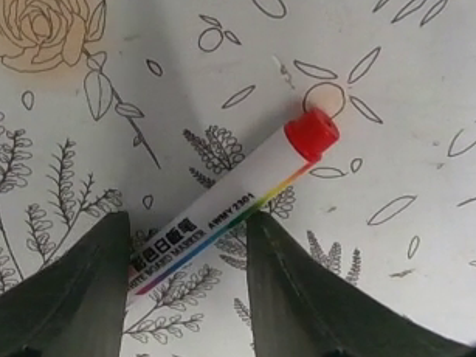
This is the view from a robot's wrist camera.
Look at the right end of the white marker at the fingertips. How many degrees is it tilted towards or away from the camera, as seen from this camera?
28 deg towards

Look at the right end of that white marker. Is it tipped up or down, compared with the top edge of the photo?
Up

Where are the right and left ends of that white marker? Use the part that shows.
(x=332, y=121) and (x=125, y=286)

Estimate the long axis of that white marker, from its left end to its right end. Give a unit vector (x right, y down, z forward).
[0.71, -0.58, -0.41]

